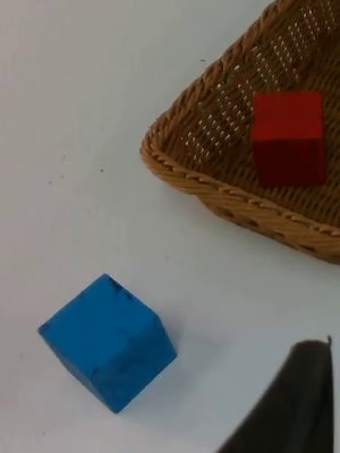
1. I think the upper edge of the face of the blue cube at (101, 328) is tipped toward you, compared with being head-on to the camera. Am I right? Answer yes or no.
No
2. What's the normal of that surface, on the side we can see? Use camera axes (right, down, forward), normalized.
(-0.23, -0.61, -0.76)
